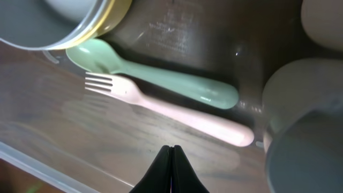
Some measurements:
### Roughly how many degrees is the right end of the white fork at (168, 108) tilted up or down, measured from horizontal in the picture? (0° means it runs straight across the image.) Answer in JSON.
{"direction": "down", "degrees": 22}

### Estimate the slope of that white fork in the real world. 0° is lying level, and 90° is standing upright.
1 degree

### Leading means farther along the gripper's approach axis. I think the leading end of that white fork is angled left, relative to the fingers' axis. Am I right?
yes

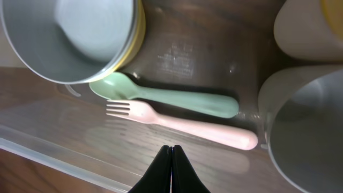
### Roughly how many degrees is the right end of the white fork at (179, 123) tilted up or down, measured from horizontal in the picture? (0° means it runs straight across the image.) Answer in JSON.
{"direction": "down", "degrees": 15}

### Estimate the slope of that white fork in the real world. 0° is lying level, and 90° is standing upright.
1 degree

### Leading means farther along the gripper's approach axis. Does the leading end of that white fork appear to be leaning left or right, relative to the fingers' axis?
left

